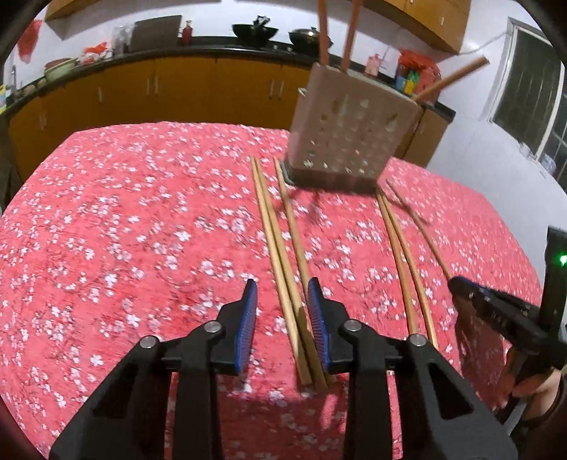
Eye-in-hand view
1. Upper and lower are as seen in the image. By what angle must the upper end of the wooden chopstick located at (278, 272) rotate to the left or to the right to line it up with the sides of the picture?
turn it right by 14 deg
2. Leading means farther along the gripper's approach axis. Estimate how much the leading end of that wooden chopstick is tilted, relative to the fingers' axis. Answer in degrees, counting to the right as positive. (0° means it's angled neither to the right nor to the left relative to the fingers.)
-15
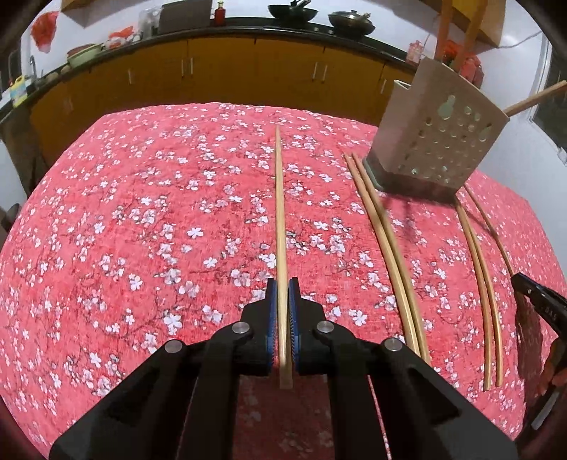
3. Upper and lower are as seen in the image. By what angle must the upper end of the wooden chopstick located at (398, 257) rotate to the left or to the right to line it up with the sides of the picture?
turn it right by 19 deg
